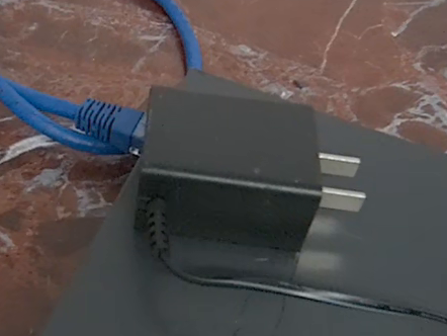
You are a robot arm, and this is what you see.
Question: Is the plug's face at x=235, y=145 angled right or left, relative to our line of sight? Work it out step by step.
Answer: Normal (right, down, forward): [0.18, -0.65, -0.74]
Result: right

